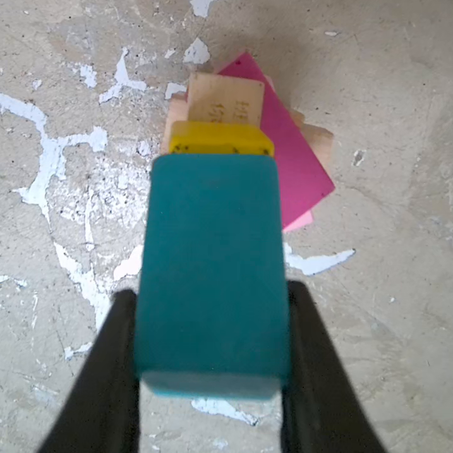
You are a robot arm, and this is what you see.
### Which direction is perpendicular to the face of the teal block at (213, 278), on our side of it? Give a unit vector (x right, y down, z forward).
(0.04, -0.31, -0.95)

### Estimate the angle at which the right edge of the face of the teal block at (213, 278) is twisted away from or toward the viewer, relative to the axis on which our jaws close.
1° toward.

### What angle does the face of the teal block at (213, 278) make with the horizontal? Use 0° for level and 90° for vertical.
40°.

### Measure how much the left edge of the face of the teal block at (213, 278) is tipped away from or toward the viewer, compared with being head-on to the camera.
1° toward.

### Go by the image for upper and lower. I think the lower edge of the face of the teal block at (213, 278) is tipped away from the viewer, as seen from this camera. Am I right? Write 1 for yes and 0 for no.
0

